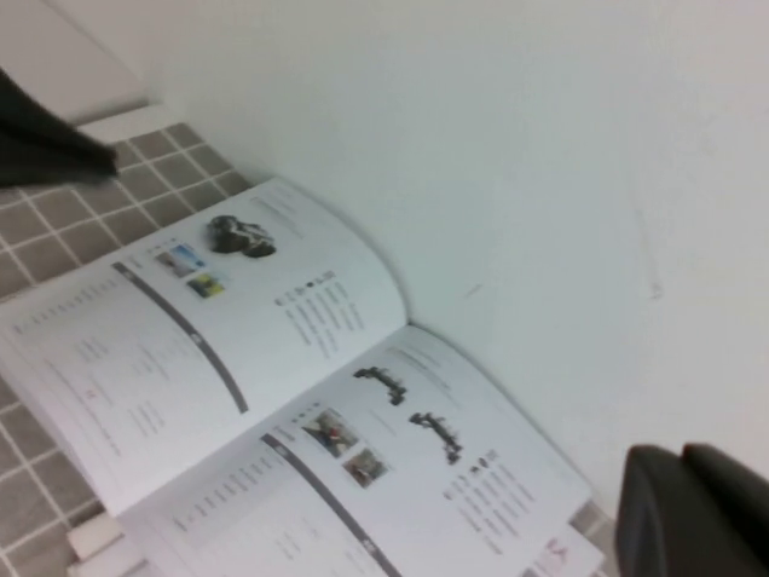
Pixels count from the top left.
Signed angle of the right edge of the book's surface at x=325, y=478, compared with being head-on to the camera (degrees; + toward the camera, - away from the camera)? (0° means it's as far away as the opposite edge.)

-14

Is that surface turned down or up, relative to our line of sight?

Up

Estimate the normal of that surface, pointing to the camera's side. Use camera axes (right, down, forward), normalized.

(0.29, -0.64, -0.71)

